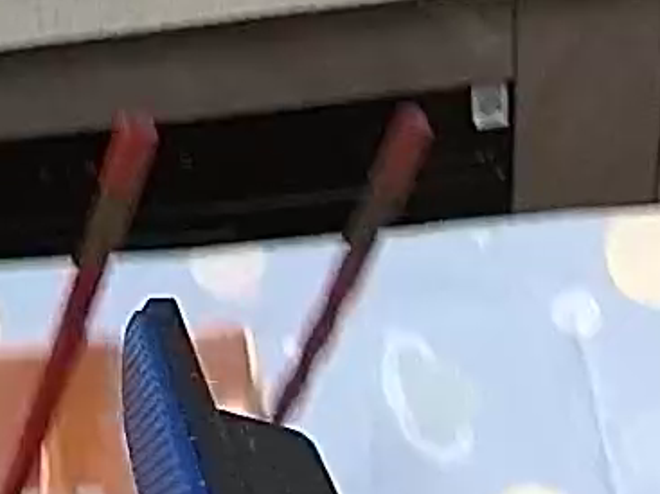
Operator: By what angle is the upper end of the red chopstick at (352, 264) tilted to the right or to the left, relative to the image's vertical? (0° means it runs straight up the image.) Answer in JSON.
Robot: {"direction": "right", "degrees": 26}
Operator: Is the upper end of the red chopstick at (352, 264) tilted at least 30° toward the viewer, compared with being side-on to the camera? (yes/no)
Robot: no
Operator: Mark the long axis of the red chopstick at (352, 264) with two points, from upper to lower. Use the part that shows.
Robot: (424, 106) and (273, 419)
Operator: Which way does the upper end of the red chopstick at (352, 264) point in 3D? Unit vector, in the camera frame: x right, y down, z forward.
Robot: (0.40, -0.86, -0.30)
